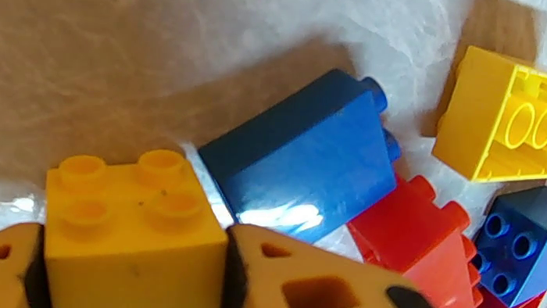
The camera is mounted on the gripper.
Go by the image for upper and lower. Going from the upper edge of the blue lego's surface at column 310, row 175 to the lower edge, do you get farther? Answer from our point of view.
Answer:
Yep.
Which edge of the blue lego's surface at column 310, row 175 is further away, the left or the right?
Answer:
Right.
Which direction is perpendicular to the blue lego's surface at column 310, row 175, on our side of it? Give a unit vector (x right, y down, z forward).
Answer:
x=0.38, y=0.44, z=-0.82
